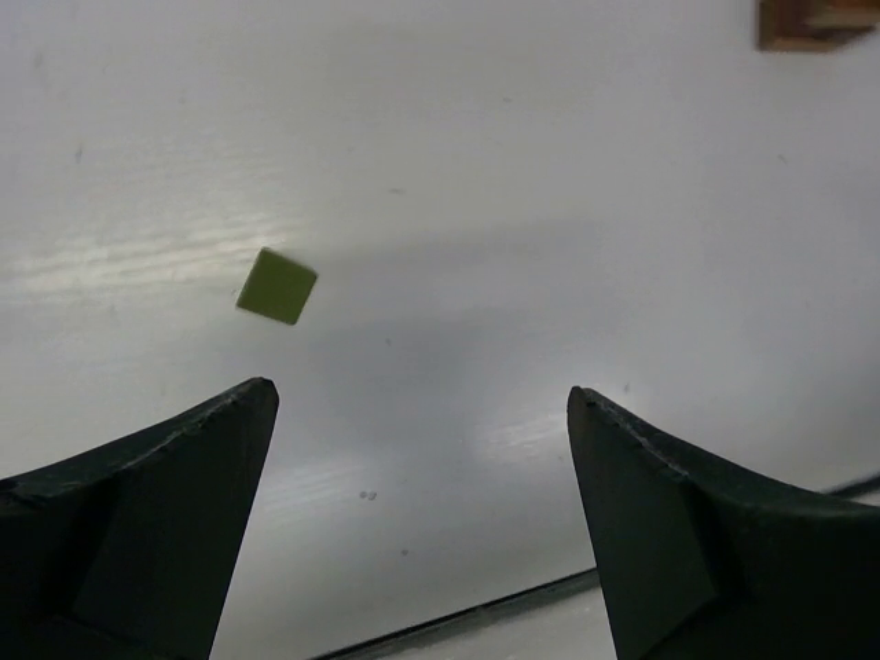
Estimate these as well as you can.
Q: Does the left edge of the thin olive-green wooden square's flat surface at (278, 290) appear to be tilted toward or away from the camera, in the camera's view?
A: toward
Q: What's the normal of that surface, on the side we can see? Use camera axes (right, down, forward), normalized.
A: (0.78, 0.36, -0.51)
